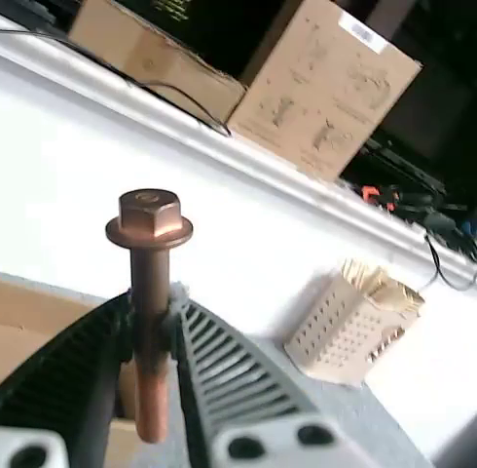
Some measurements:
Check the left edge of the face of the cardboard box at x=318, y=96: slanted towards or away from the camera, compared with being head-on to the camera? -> Towards.
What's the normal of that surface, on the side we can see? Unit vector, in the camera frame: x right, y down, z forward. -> [0.25, 0.46, -0.85]
